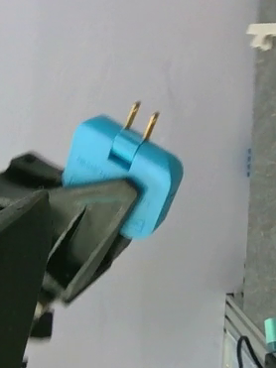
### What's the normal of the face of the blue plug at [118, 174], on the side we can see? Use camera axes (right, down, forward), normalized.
x=-0.43, y=0.32, z=-0.84

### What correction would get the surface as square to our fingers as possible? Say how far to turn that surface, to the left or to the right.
turn it 24 deg right

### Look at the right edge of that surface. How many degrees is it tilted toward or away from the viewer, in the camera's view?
29 deg toward

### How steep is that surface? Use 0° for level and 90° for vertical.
58 deg

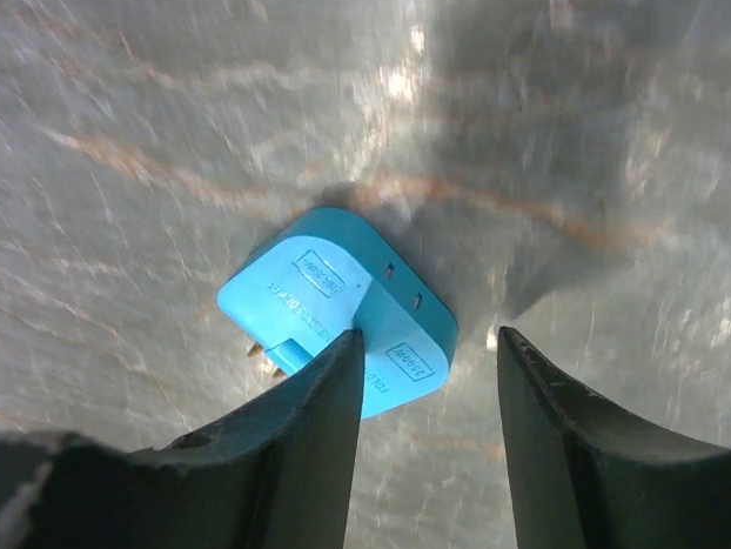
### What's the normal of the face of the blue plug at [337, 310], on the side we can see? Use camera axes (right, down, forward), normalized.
x=-0.28, y=0.50, z=-0.82

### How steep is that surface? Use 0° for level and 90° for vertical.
6 deg

